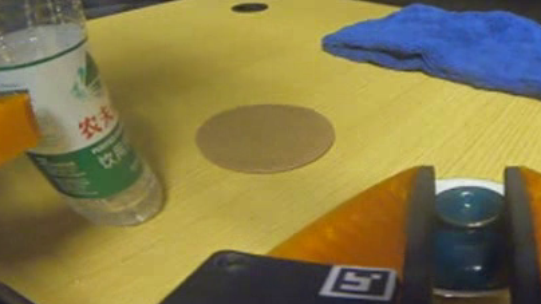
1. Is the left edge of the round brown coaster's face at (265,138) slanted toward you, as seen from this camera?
No
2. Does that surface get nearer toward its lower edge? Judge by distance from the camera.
Yes
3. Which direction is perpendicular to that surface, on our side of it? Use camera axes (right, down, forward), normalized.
x=-0.17, y=-0.79, z=-0.59
